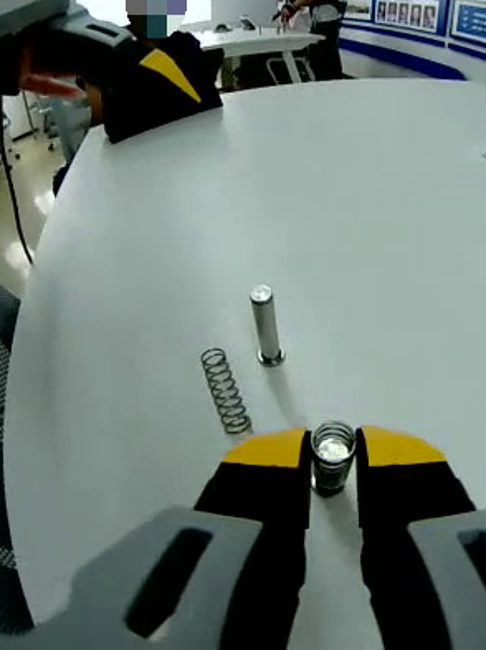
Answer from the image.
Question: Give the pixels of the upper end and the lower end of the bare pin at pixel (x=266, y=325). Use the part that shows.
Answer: (x=260, y=285) and (x=272, y=365)

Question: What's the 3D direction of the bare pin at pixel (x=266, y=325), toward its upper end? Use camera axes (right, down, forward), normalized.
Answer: [-0.14, -0.61, -0.78]

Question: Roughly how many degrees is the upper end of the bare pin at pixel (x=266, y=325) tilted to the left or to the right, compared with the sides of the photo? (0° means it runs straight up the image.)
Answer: 9 degrees to the left

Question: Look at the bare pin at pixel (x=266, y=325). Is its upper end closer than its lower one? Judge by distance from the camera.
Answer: Yes

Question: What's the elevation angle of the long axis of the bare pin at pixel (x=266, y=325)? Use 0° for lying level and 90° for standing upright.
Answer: 89 degrees

